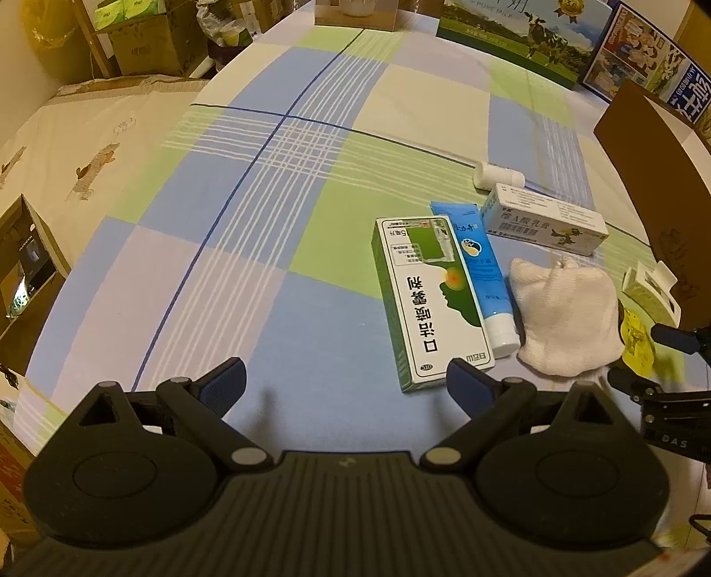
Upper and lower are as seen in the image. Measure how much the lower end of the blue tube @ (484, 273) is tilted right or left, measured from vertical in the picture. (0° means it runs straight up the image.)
right by 17°
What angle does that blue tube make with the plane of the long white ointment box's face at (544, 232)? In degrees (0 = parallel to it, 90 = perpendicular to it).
78°
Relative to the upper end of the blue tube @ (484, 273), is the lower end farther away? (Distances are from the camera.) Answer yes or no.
no
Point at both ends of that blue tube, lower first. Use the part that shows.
(507, 356) and (455, 191)
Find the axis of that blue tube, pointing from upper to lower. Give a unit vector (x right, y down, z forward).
x=-0.02, y=0.77, z=-0.64
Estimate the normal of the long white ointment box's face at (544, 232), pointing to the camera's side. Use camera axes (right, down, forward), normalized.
x=-0.11, y=0.87, z=-0.49
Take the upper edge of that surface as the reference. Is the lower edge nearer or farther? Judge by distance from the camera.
farther
